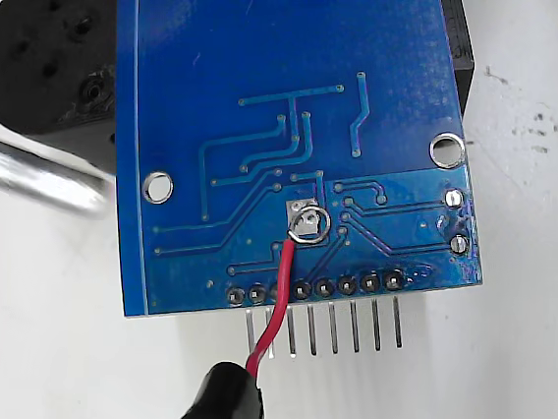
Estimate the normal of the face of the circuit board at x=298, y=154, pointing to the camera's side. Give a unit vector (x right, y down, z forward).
[-0.19, -0.11, -0.98]

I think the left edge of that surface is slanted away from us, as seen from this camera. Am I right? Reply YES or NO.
YES

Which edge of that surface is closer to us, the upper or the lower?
Lower.

